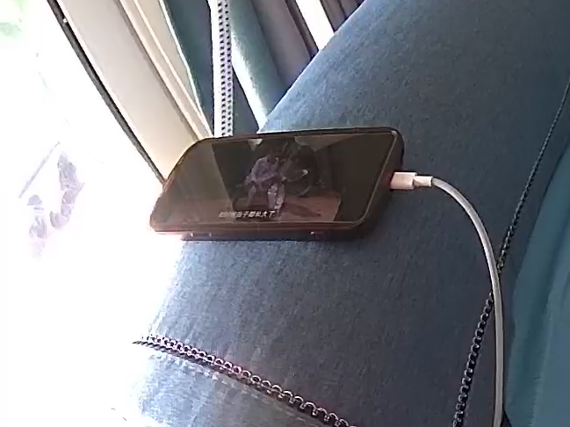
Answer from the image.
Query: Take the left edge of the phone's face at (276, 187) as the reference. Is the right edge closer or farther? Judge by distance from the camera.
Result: closer
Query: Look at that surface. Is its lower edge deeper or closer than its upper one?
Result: closer
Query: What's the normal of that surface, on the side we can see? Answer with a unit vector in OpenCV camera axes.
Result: [-0.38, -0.65, -0.66]
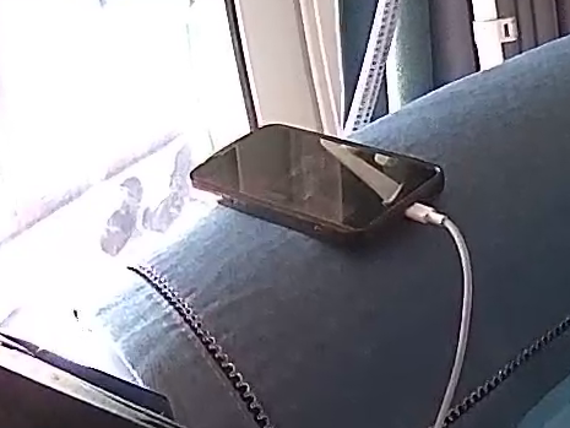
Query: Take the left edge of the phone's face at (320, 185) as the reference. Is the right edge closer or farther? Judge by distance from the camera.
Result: closer
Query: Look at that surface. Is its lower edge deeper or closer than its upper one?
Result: closer
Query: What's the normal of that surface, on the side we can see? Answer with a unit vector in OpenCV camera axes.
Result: [-0.24, -0.84, -0.49]
